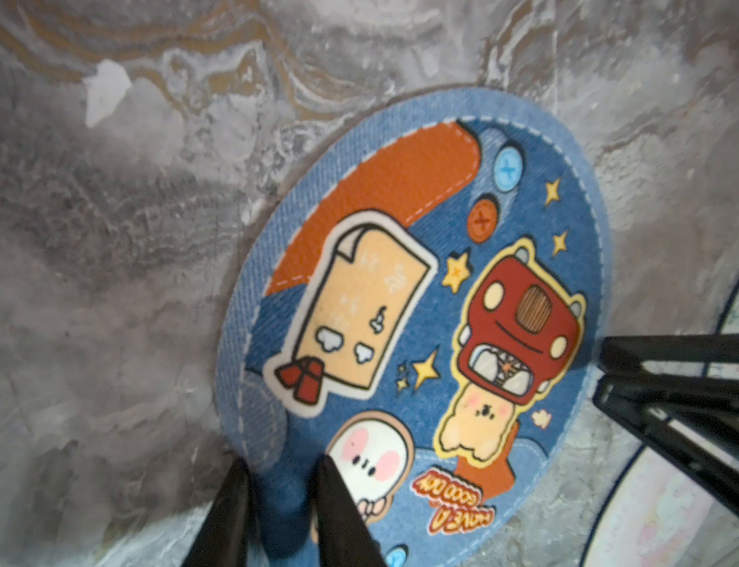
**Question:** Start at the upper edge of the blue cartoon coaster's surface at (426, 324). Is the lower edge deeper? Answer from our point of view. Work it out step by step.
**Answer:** Normal (right, down, forward): x=0.56, y=0.23, z=-0.79
Result: Yep

